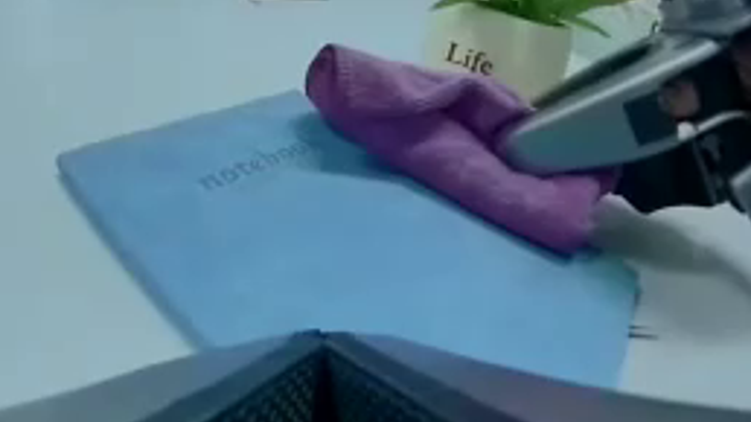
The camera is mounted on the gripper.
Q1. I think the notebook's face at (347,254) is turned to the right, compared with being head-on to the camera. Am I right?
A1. yep

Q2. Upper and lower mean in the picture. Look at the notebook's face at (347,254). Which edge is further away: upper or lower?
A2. upper

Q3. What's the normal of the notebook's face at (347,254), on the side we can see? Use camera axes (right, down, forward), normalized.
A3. x=0.24, y=-0.77, z=-0.59

